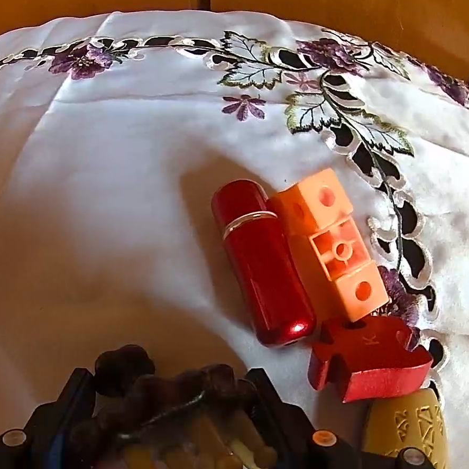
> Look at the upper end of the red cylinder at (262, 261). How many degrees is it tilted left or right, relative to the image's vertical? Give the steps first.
Ends: upper (231, 182); lower (288, 343)
Result: 19 degrees left.
